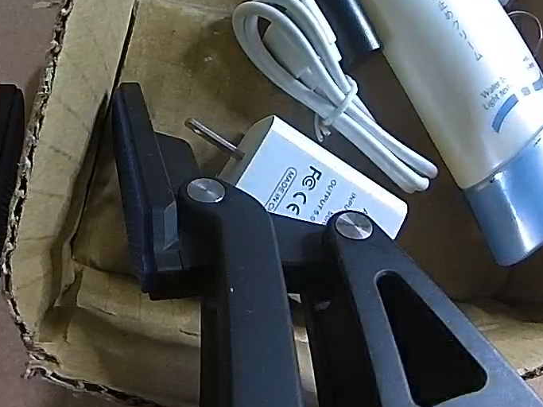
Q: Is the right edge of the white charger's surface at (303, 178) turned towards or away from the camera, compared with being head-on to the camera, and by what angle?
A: 22° away
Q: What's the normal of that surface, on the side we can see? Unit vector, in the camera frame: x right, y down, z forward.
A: x=0.31, y=0.02, z=-0.95
